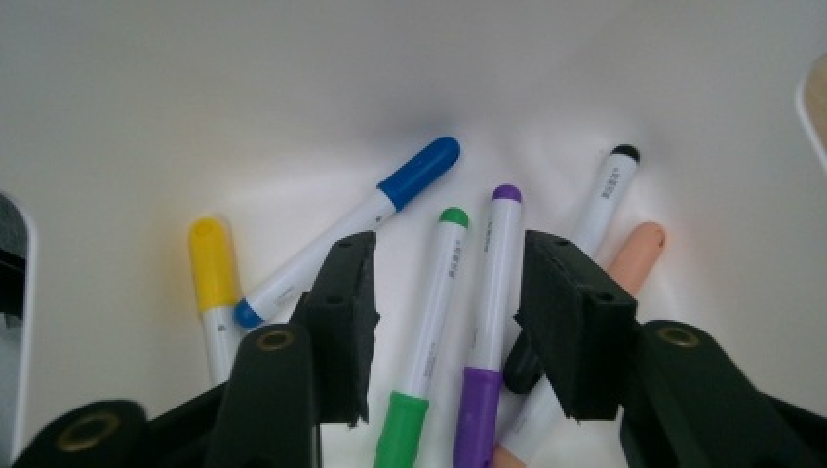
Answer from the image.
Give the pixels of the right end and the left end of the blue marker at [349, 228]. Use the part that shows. [457, 141] and [235, 322]
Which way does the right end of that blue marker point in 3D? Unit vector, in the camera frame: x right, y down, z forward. [0.76, -0.64, 0.11]
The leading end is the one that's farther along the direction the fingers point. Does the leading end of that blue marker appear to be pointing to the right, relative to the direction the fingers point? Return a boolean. true
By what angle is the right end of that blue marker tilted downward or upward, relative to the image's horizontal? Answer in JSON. {"direction": "up", "degrees": 39}
